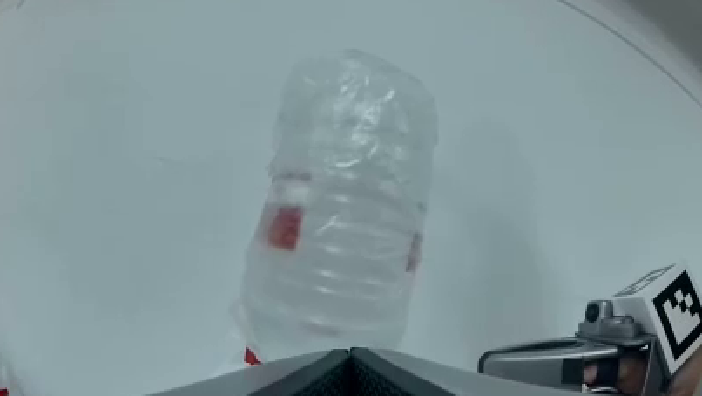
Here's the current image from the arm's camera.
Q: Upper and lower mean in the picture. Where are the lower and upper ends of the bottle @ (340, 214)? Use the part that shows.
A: (310, 375) and (372, 54)
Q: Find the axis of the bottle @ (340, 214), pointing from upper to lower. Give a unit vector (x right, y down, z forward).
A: [-0.19, 0.98, -0.09]
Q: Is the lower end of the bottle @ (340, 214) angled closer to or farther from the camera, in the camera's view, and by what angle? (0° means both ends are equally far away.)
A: closer to the camera by 1°
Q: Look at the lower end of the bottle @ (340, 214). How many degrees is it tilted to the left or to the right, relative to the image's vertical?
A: to the left by 11°
